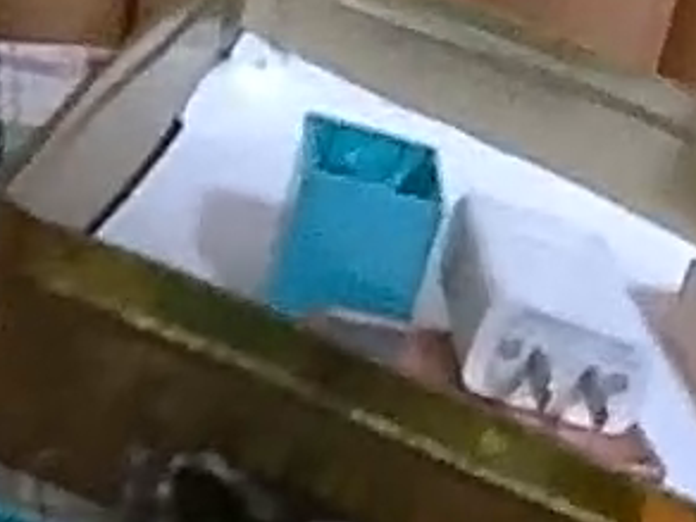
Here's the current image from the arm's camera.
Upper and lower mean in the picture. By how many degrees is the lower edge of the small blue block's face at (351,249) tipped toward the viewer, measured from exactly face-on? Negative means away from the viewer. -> -21
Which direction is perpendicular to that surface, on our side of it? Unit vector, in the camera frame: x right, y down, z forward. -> (0.05, 0.36, -0.93)
